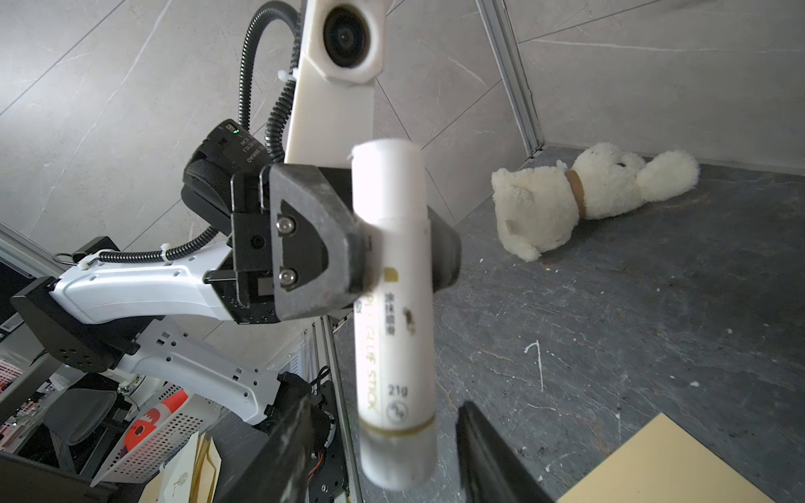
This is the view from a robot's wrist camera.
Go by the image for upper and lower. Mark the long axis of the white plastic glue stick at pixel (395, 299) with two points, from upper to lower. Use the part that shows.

(394, 139) and (396, 489)

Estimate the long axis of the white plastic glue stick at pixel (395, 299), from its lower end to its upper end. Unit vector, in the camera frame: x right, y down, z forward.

x=-0.01, y=-1.00, z=0.00

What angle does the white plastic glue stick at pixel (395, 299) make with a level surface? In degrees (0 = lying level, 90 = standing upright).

43 deg

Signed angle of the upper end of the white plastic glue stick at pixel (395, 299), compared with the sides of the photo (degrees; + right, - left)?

0

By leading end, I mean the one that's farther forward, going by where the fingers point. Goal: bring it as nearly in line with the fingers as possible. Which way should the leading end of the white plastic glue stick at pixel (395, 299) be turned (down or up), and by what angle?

Turn it down by 64 deg

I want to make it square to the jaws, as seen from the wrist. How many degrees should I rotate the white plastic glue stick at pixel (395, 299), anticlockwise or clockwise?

0 deg

